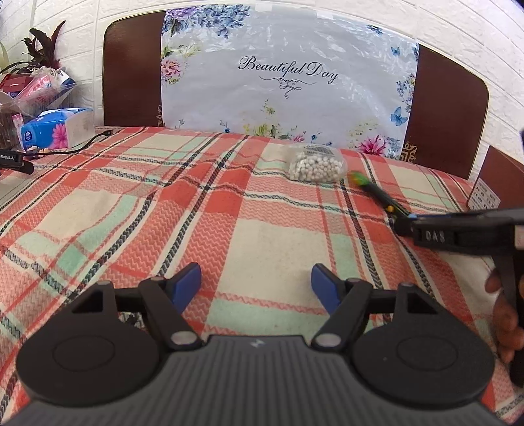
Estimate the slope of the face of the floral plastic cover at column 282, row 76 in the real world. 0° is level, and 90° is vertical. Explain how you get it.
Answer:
Normal (right, down, forward): [-0.12, 0.52, -0.85]
Up: [0.10, -0.81, -0.58]
Result: 86 degrees.
